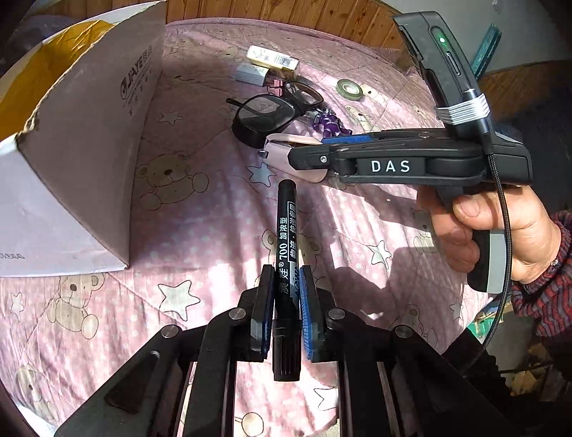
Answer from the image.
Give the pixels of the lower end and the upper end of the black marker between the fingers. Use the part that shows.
column 286, row 381 and column 287, row 179
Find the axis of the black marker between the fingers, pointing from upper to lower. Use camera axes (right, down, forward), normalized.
(0.00, 0.79, -0.62)
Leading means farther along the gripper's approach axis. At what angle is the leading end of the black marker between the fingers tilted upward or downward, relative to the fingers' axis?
upward by 36 deg
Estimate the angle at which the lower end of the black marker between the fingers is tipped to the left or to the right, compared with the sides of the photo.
0 deg
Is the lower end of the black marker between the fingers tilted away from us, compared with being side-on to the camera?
nope
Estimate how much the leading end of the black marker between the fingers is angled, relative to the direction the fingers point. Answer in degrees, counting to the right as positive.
1
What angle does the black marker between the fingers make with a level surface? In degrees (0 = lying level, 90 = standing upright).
9 deg
